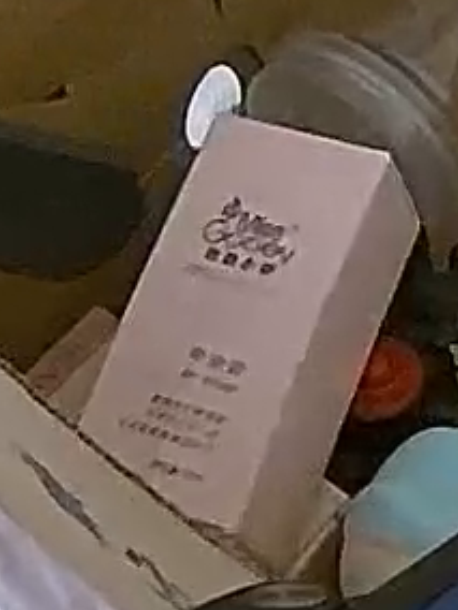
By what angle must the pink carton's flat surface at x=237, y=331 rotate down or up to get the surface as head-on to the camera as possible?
turn it down by 28°
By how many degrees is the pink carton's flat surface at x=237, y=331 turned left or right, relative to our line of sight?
left by 19°
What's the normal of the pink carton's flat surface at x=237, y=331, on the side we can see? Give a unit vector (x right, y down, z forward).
[-0.29, -0.46, -0.84]
